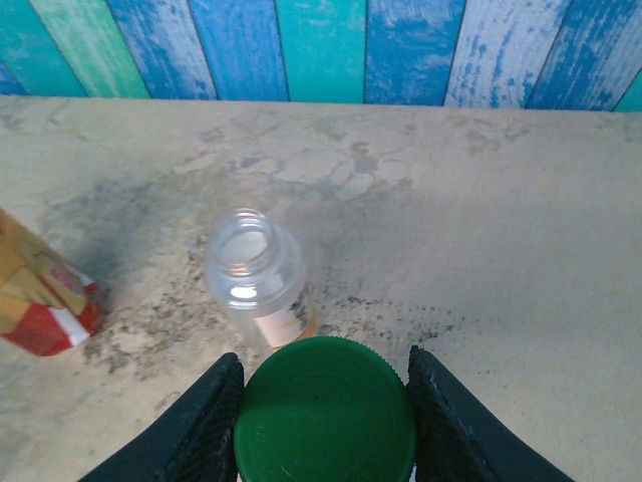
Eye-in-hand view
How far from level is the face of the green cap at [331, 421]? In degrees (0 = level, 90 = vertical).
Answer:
3°
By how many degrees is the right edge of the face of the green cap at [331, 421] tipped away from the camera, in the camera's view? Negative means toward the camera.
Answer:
-2
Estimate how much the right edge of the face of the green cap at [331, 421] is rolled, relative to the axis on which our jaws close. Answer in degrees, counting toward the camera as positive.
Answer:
2
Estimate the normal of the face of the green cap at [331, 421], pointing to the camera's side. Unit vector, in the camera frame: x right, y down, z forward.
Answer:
[-0.06, -0.49, -0.87]
